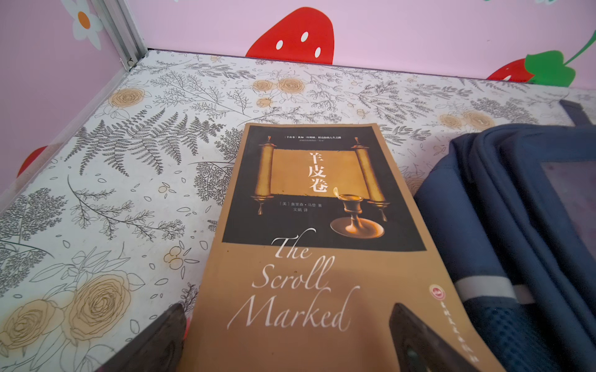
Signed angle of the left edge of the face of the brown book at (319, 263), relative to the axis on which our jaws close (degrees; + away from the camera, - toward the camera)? -3
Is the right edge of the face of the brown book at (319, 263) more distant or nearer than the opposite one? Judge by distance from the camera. more distant
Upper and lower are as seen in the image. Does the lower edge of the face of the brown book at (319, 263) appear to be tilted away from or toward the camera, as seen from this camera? toward
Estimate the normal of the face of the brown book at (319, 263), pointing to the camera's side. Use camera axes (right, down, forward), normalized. [0.09, -0.72, -0.68]
